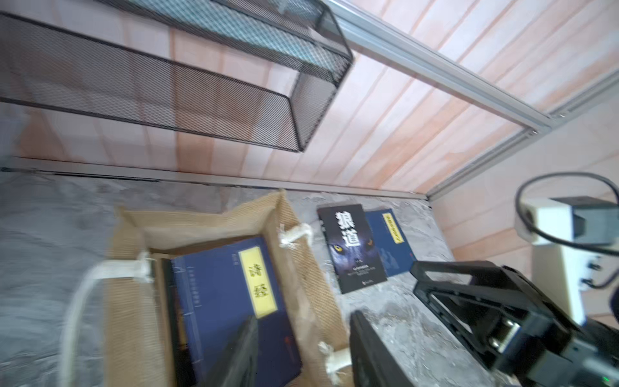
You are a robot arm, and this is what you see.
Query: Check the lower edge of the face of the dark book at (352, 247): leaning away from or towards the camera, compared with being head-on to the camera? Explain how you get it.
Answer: Normal (right, down, forward): [0.39, -0.47, -0.79]
Result: towards
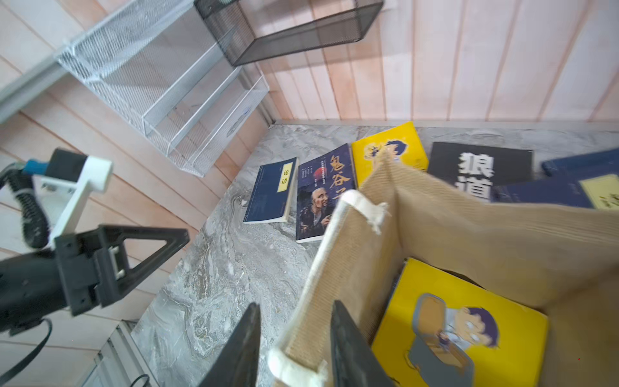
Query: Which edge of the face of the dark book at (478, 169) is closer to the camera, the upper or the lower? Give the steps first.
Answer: Normal (right, down, forward): [-0.30, -0.52, -0.80]
Result: lower
